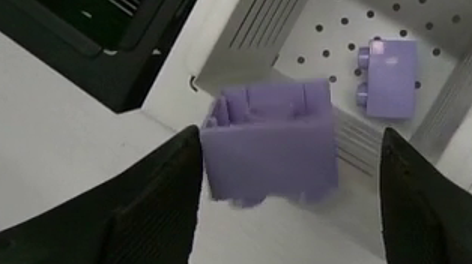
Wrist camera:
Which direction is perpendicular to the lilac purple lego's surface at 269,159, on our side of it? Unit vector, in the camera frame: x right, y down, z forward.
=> (-0.21, 0.39, -0.90)
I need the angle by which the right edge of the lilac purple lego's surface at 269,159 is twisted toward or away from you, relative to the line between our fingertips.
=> 5 deg toward me
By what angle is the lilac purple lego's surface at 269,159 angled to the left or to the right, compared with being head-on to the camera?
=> 10 deg to the left
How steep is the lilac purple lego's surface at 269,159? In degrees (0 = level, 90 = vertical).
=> 14 deg
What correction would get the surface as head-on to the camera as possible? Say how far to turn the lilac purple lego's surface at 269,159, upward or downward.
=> Turn it 26 deg upward
